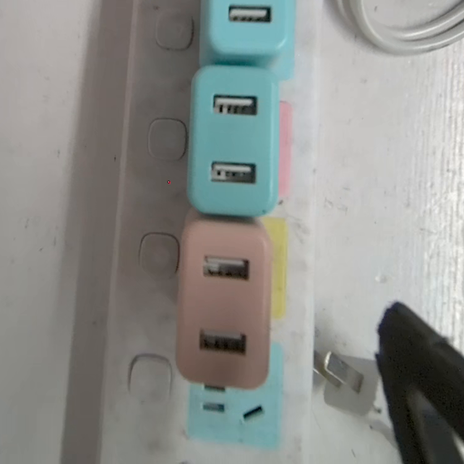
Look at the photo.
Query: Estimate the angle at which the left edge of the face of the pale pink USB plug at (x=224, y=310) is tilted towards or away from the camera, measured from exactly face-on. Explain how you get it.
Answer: Normal (right, down, forward): x=0.06, y=0.18, z=-0.98
Result: 2 degrees towards
